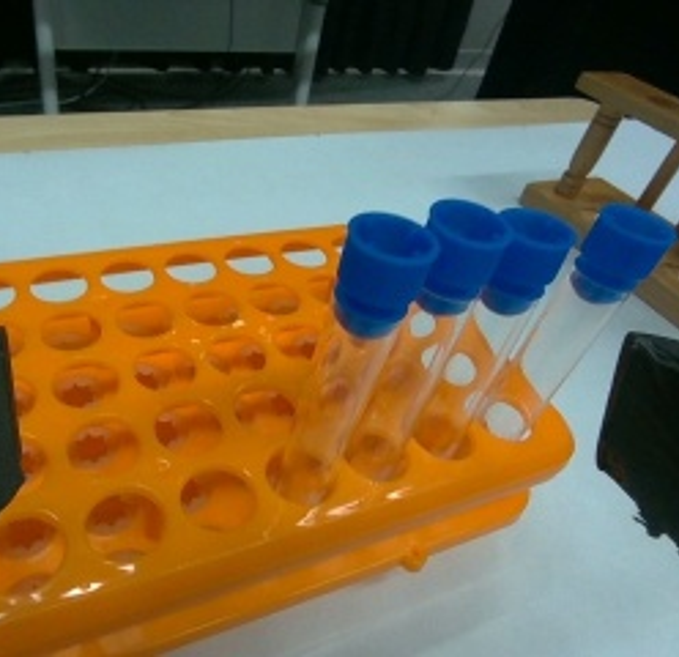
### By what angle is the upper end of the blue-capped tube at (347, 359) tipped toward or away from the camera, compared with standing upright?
toward the camera by 4°

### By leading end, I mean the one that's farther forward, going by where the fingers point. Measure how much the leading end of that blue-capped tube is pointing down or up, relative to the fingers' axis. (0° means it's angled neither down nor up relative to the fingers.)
down by 61°

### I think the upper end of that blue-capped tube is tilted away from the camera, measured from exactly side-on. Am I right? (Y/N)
N

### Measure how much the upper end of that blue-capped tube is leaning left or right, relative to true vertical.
right by 1°

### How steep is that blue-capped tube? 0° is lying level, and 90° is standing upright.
86°

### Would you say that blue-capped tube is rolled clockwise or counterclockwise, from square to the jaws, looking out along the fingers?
clockwise

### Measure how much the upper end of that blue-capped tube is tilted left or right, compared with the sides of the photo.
right by 21°

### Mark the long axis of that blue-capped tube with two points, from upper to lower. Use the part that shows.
(401, 217) and (293, 501)

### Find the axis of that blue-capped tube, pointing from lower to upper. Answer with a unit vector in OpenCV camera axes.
x=0.23, y=-0.68, z=-0.69

